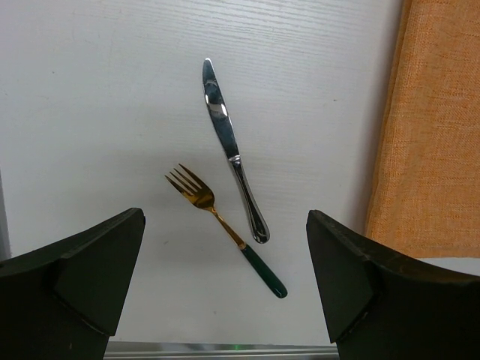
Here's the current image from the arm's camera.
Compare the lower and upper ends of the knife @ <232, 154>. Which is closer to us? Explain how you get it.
Ends: upper <200, 60>; lower <263, 243>
Axis, lower to upper (right, down, forward): x=-0.31, y=-0.90, z=-0.31
Result: Upper.
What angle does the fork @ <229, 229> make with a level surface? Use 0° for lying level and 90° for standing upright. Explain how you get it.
Ends: upper <176, 166>; lower <285, 296>
Axis, lower to upper (right, down, forward): x=-0.60, y=-0.76, z=-0.26
Up: x=0.10, y=0.31, z=-0.95
Result: 3°.
